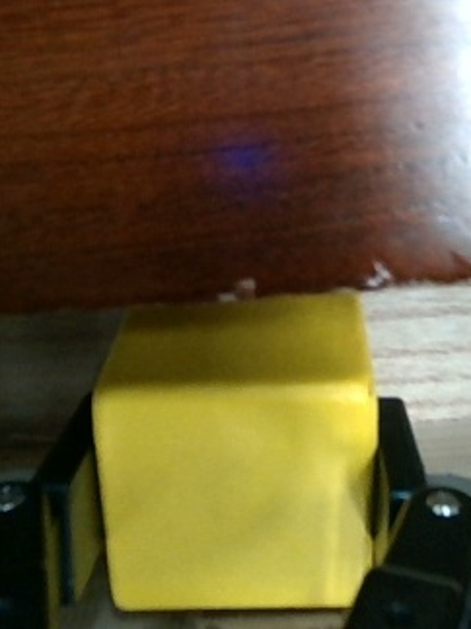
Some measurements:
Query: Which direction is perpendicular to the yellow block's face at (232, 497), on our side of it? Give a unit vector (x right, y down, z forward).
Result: x=-0.05, y=0.42, z=-0.91
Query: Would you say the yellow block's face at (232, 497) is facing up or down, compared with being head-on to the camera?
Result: down
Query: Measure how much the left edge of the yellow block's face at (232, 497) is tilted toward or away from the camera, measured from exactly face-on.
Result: away from the camera by 3°
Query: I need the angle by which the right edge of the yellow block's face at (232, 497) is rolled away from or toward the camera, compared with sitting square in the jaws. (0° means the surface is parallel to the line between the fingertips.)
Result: away from the camera by 1°
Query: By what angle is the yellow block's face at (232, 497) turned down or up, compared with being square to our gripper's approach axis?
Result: down by 7°
